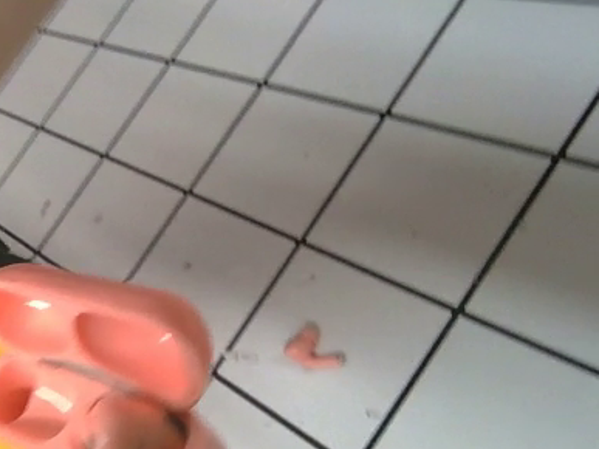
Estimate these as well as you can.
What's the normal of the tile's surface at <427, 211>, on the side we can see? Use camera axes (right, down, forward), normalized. x=-0.29, y=-0.47, z=-0.83
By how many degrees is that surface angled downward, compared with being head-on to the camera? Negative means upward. -29
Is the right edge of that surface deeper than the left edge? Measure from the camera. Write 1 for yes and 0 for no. 0
